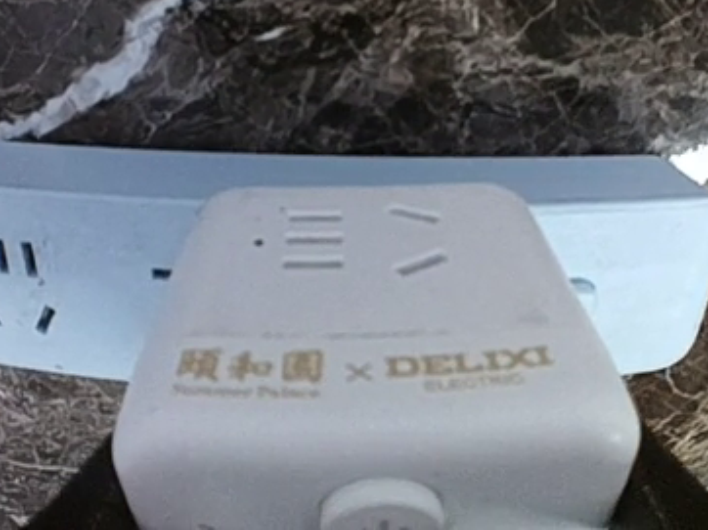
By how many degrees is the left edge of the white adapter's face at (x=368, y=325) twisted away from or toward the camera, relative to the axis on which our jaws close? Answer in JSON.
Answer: {"direction": "toward", "degrees": 2}
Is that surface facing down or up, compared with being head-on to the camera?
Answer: up
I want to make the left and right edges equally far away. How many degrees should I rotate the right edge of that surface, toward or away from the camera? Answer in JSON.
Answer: {"turn": "toward", "degrees": 1}
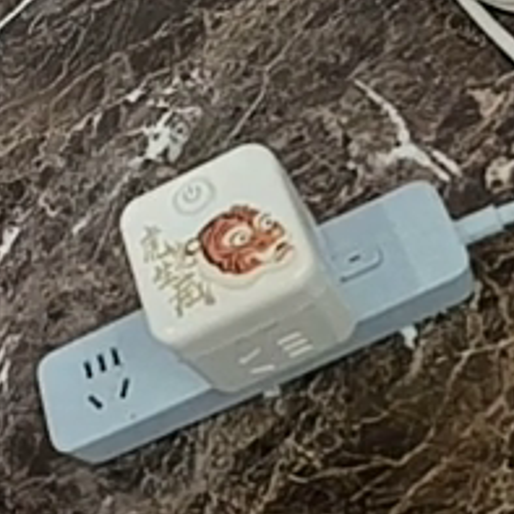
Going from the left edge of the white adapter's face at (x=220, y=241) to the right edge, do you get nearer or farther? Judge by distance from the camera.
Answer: nearer
